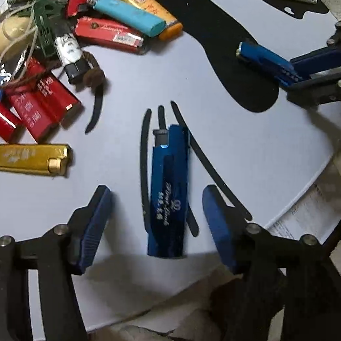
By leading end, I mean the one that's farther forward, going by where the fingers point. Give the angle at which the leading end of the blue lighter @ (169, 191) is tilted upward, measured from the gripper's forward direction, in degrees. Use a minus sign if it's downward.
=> 60
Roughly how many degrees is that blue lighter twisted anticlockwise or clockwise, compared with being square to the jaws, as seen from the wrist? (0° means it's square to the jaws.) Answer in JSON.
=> {"direction": "clockwise", "degrees": 3}
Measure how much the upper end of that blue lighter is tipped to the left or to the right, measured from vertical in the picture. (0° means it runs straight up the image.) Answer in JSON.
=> {"direction": "right", "degrees": 3}
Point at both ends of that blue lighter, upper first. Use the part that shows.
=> (172, 124) and (165, 257)
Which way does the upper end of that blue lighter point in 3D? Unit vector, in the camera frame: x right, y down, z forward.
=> x=0.04, y=-0.99, z=0.11
